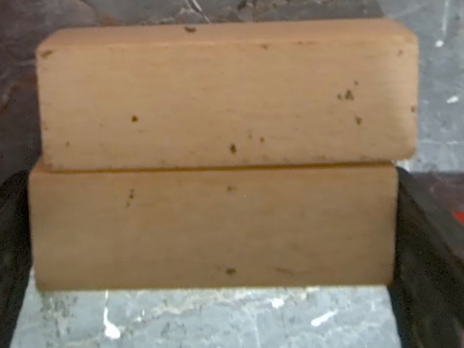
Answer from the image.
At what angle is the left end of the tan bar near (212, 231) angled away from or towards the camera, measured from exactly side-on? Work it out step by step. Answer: Ends: left (19, 233); right (407, 229)
Axis, right to left (right, down, forward): (-1.00, 0.02, -0.05)
Result: 0°
